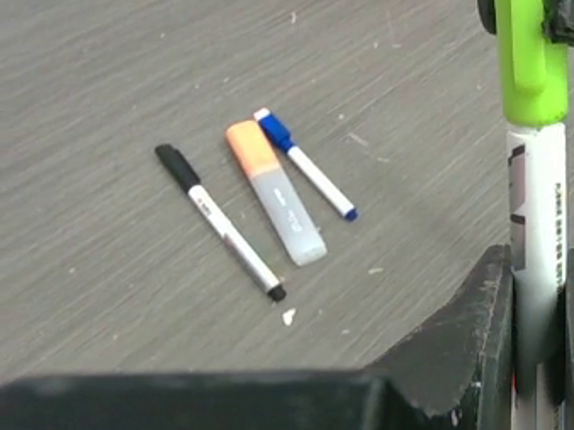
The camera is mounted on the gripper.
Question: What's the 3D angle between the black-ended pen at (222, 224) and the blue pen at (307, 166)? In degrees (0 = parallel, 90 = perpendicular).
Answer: 5°

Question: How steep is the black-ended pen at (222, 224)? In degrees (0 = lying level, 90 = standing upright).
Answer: 0°

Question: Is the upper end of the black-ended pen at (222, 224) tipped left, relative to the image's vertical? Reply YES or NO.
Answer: YES

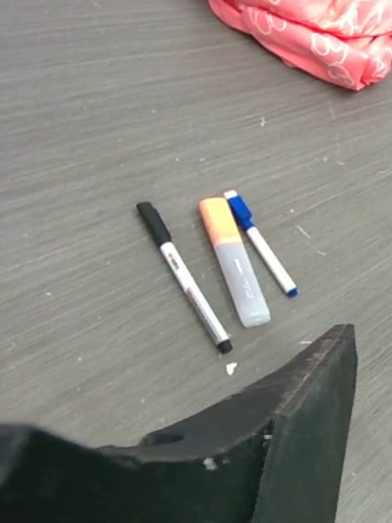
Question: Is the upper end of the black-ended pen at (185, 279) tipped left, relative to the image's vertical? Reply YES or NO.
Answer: YES

